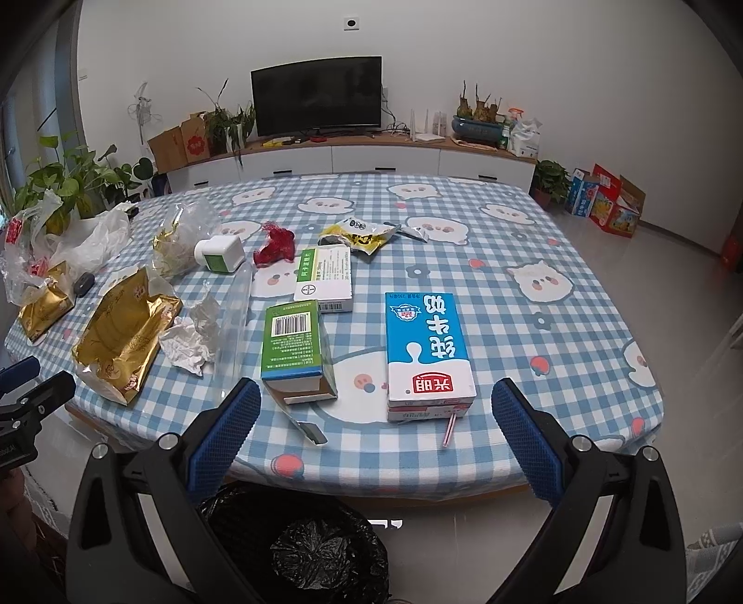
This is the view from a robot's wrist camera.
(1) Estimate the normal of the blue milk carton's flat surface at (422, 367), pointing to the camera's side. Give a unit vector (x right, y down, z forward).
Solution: [-0.01, -0.71, -0.70]
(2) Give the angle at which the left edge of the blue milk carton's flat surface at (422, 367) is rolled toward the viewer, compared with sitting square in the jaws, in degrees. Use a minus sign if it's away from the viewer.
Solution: 0
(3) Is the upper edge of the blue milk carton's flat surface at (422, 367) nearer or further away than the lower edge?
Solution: Further away.
